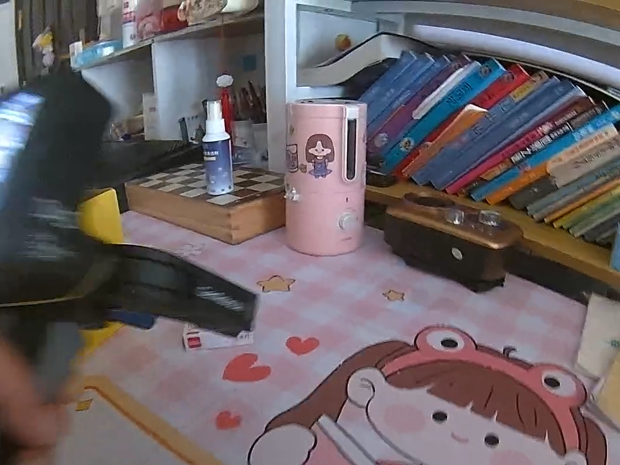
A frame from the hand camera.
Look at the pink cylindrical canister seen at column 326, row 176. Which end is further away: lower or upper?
the lower end
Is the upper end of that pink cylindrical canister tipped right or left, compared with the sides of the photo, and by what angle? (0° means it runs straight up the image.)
0°
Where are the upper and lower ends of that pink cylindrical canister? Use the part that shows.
column 327, row 99 and column 326, row 255
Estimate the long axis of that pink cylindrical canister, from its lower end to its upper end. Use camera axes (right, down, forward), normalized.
x=-0.02, y=-0.93, z=-0.36
